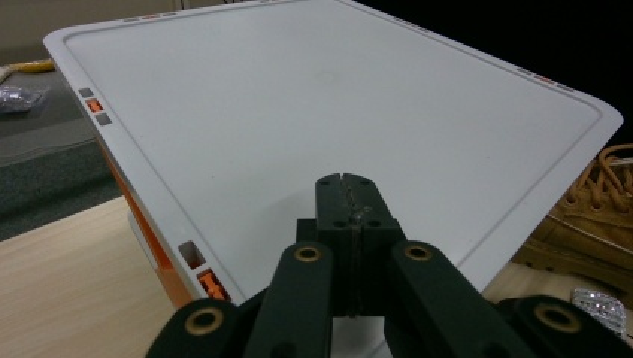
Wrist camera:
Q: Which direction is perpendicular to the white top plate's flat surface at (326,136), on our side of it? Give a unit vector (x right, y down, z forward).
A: [0.09, -0.72, -0.69]
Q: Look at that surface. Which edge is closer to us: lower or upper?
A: the lower edge
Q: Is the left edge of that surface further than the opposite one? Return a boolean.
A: false
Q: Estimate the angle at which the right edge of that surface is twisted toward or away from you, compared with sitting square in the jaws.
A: 5° away from me
